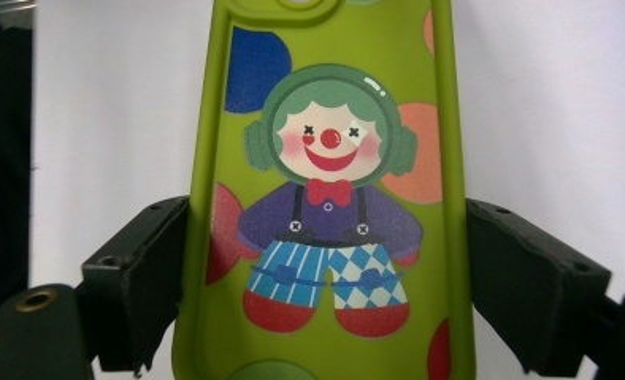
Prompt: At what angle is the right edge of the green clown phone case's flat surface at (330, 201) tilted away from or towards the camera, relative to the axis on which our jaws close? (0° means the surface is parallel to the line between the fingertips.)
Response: towards the camera by 3 deg

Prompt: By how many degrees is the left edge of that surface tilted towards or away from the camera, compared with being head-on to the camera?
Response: towards the camera by 4 deg

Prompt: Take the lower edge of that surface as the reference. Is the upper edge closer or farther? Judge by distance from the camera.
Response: farther

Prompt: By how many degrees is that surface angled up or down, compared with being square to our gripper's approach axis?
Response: up by 29 deg

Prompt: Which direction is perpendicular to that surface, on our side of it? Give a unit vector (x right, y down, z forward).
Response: [0.03, -0.19, -0.98]

